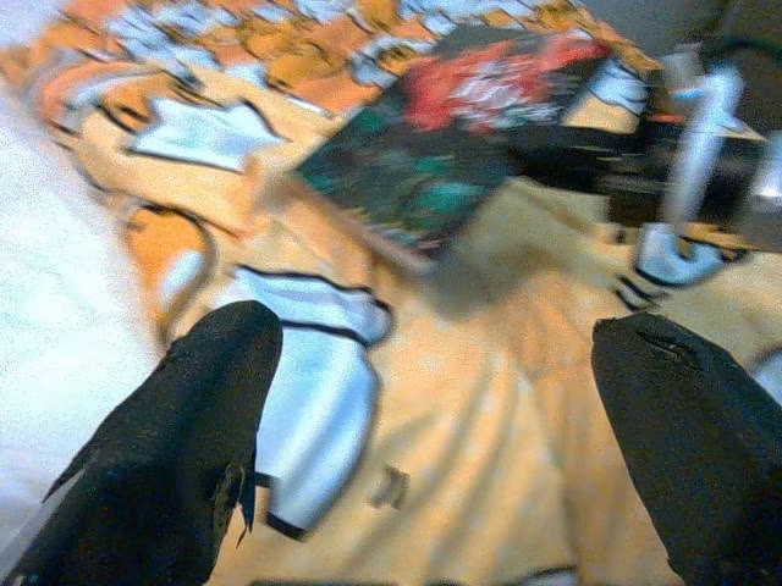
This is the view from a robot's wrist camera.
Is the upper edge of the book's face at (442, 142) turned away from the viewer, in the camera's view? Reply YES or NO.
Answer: YES
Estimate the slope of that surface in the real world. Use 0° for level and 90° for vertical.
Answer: 19 degrees.
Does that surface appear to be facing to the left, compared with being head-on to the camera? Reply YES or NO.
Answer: YES
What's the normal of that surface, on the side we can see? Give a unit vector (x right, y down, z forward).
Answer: [-0.28, -0.52, -0.81]
